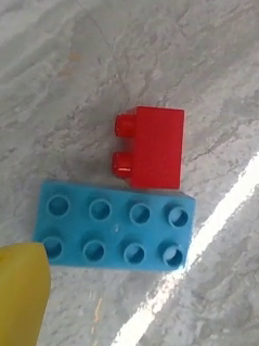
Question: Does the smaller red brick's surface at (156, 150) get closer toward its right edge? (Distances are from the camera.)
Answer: No.

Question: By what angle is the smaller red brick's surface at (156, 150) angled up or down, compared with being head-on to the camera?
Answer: 4° down.

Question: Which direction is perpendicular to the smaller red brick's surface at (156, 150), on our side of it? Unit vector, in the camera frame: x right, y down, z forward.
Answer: (0.16, 0.11, -0.98)

